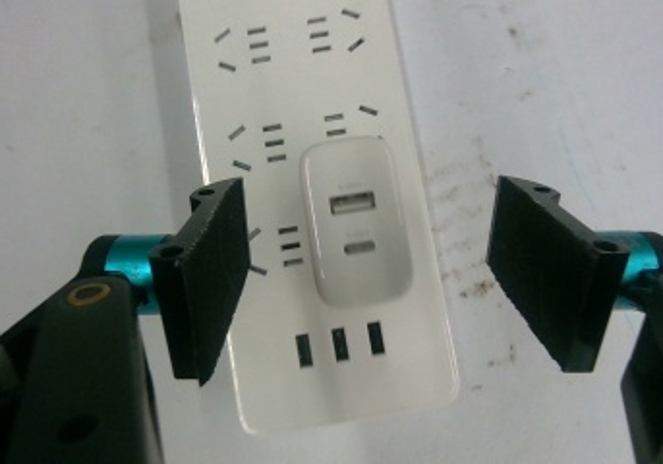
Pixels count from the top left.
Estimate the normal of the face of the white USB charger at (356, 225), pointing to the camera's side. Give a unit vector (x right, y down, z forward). (-0.03, -0.09, -1.00)
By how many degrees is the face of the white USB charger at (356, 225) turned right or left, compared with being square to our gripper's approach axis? 2 degrees left
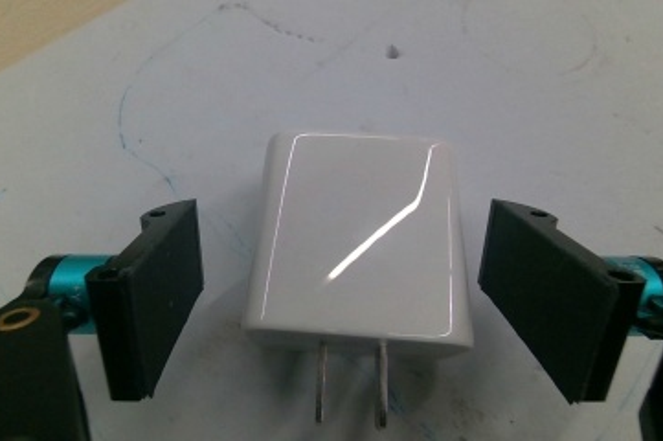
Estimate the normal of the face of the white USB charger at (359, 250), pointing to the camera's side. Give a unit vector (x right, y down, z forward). (0.06, -0.42, -0.90)
